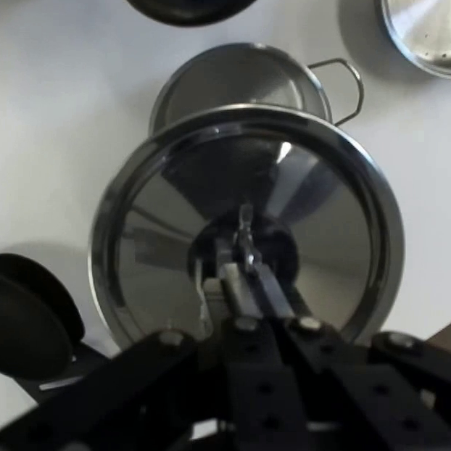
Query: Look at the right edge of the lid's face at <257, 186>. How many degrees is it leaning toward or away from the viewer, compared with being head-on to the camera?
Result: away by 7 degrees
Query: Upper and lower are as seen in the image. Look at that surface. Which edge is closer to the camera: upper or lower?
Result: upper
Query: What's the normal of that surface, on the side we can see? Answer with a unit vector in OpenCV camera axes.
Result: (0.07, 0.23, -0.97)
